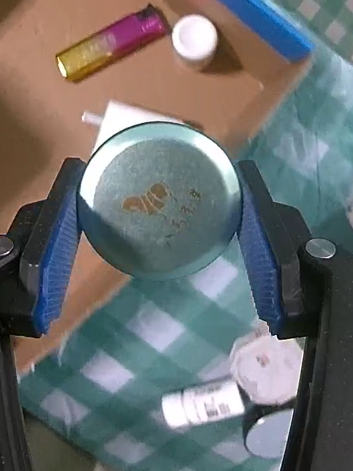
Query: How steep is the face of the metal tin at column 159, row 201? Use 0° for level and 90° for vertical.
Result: 7 degrees
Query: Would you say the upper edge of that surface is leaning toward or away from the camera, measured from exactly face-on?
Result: Toward
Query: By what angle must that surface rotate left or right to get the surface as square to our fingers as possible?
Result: Turn it right by 4 degrees
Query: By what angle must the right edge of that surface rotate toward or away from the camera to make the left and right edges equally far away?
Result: Turn it away from the camera by 4 degrees
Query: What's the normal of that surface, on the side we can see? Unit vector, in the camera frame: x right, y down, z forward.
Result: [-0.02, 0.34, -0.94]
